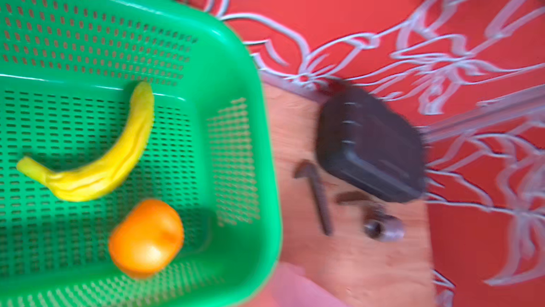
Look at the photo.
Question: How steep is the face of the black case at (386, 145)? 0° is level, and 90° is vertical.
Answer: 1 degree

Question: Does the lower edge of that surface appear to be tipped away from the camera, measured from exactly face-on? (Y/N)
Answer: N

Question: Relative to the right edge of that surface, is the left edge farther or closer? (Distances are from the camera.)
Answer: closer

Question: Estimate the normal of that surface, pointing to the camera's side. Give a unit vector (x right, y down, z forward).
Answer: [0.65, -0.27, -0.71]

